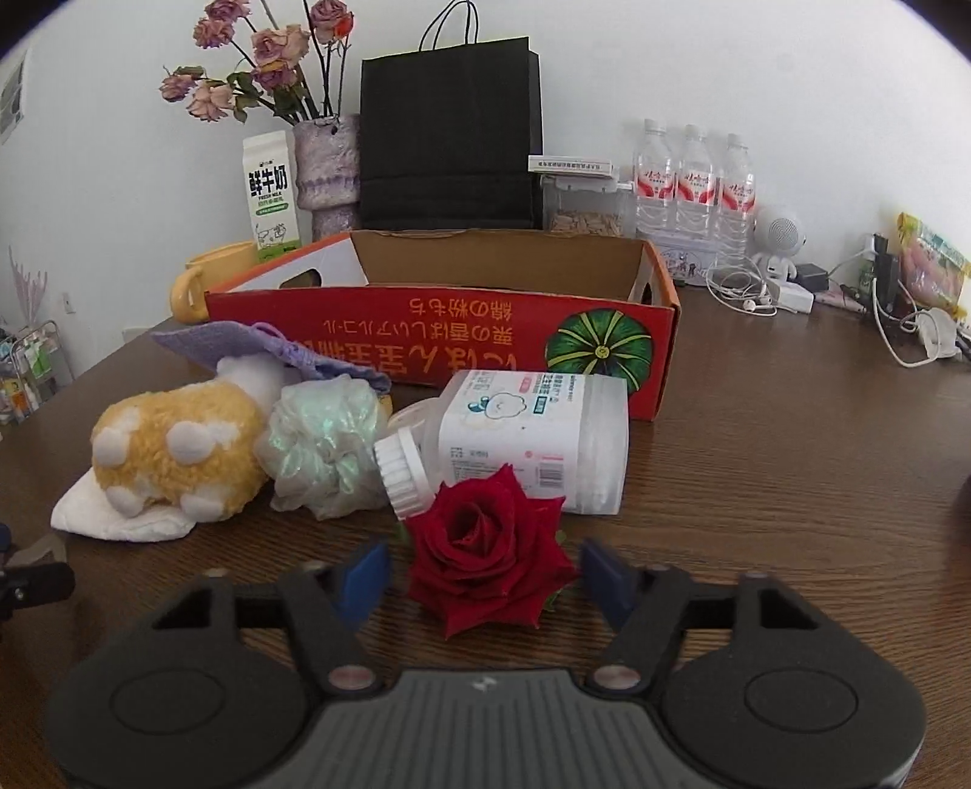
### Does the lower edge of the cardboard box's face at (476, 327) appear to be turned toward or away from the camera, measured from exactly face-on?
away from the camera

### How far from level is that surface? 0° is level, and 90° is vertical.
88 degrees

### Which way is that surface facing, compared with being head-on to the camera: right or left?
left

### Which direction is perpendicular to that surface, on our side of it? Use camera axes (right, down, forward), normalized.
(-0.26, 0.51, -0.82)

